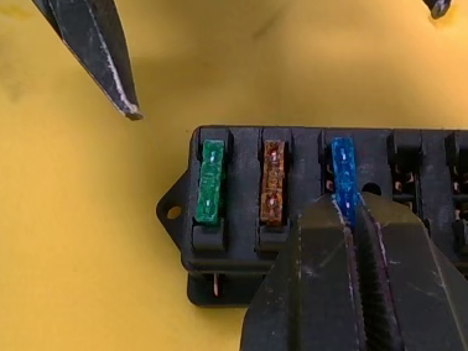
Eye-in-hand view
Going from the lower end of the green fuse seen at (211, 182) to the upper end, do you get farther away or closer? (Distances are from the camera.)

farther away

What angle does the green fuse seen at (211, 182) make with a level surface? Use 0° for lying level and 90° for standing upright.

1 degree

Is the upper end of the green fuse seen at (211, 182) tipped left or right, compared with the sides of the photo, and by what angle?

5 degrees right

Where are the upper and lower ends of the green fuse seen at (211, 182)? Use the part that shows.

(214, 140) and (207, 224)

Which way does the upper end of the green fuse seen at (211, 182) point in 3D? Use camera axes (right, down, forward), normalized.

x=0.07, y=-0.92, z=0.38

